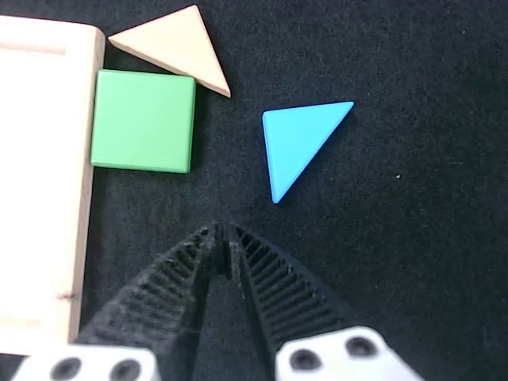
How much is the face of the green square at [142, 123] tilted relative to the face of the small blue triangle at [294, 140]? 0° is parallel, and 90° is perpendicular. 4 deg
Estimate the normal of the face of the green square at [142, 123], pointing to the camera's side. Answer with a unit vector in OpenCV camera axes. x=0.02, y=0.00, z=-1.00
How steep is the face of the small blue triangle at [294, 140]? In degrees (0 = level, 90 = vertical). 3 deg
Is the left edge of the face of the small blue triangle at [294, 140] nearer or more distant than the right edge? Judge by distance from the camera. nearer
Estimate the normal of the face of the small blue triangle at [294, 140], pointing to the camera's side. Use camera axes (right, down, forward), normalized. x=0.09, y=0.03, z=-1.00
